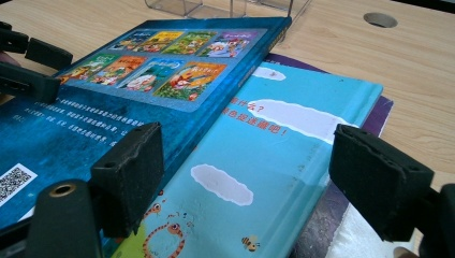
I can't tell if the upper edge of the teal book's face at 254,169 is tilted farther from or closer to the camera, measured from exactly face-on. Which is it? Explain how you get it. Normal (right, down, forward): x=-0.19, y=-0.70, z=-0.69
Result: Farther from the camera.
